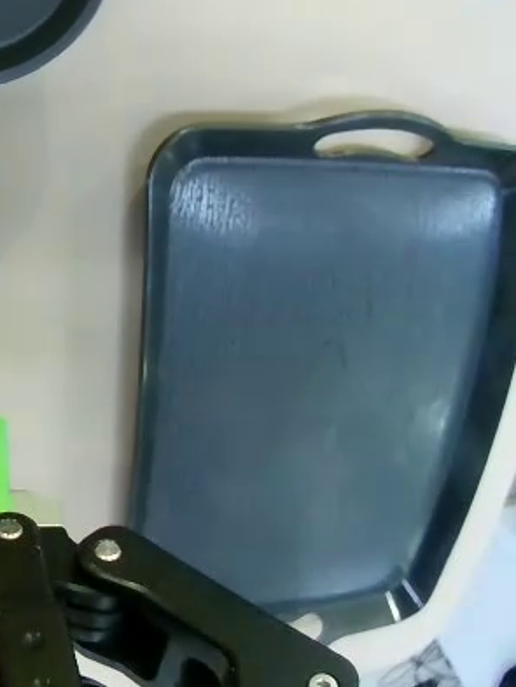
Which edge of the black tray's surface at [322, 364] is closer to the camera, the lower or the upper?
the upper edge
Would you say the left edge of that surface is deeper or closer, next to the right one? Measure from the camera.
closer
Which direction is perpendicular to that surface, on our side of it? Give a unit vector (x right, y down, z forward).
(0.36, 0.38, -0.85)
